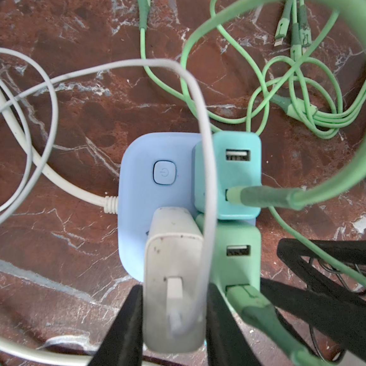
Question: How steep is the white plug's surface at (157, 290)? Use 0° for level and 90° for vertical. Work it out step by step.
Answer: Normal (right, down, forward): (0.16, -0.12, -0.98)
Up: (0.19, 0.04, -0.98)
Result: 9°.

